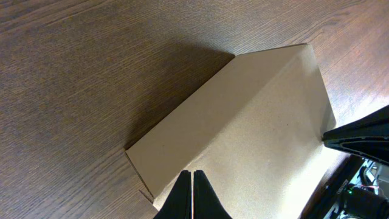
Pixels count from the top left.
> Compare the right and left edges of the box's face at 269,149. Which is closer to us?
Left.
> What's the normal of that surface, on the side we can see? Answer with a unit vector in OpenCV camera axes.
(0.48, 0.03, -0.87)
